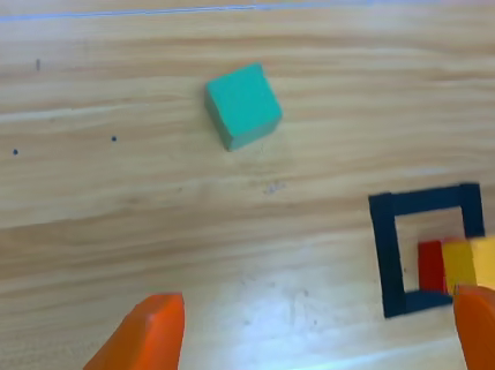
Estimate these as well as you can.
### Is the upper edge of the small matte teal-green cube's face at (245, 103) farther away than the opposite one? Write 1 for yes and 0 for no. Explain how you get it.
Normal (right, down, forward): (0.10, -0.16, -0.98)
Result: 1

